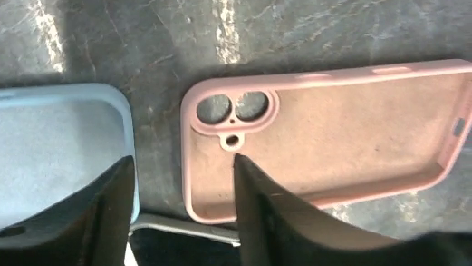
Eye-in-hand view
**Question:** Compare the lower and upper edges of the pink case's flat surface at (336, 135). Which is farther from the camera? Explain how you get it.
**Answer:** Normal (right, down, forward): (0.30, 0.50, -0.81)
Result: lower

